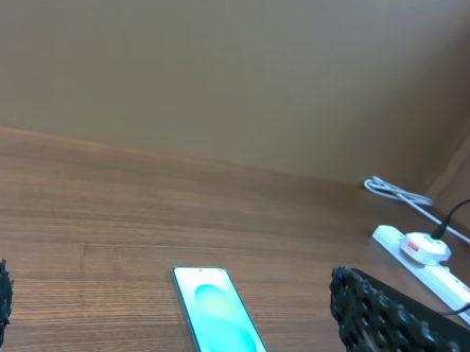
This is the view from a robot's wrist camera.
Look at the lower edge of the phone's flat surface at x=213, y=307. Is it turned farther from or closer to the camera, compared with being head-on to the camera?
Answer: Closer to the camera
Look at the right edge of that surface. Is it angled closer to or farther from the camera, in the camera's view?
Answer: Farther from the camera
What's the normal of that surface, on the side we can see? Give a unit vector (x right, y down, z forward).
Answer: (0.34, -0.85, -0.40)
